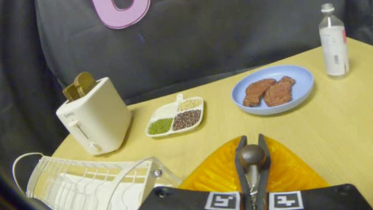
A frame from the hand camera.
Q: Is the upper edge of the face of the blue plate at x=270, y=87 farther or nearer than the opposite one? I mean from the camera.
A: Farther.
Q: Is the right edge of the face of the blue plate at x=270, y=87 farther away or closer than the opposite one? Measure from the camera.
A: Closer.
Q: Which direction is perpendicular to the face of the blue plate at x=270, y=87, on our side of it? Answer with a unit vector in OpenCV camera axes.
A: x=-0.44, y=-0.77, z=-0.46
